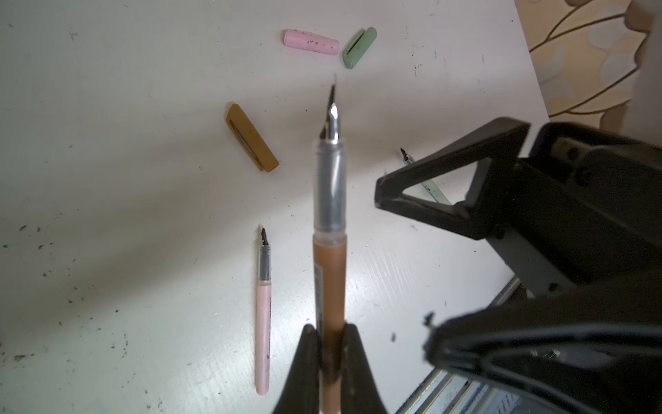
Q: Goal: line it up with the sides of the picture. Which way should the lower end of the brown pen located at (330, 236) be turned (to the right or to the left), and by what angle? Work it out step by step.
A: Ends: lower (330, 413); upper (330, 84)
Result: 0 deg.
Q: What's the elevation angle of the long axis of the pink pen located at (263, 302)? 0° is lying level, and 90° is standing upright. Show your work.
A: Ends: upper (265, 227); lower (261, 395)
Axis, lower to upper (right, down, forward): (0.00, -1.00, 0.09)
Up: (0.43, -0.10, -0.90)
Result: 1 deg.
